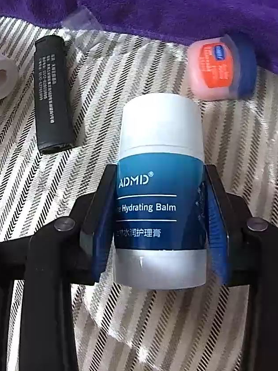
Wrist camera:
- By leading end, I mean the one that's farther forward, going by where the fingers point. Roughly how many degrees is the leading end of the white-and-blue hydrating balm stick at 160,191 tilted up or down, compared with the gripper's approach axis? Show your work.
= Ends: upper 161,93; lower 158,289
Axis, lower to upper (right, down, forward): (0.04, -0.99, 0.11)
Fingers: (0.07, -0.53, 0.84)
Result: 52 degrees up
